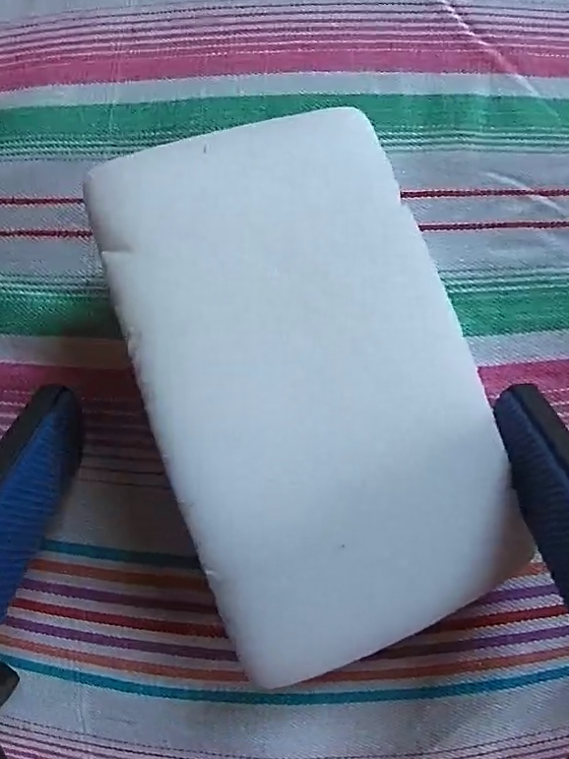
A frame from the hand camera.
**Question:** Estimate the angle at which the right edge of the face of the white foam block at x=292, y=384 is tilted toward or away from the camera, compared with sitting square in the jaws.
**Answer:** 5 deg away

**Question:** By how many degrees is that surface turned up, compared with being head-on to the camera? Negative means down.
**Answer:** 3

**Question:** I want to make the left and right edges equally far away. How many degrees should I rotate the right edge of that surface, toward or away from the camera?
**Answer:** Turn it 6 deg toward the camera

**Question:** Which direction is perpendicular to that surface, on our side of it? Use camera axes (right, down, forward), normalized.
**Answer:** (0.09, -0.06, -0.99)

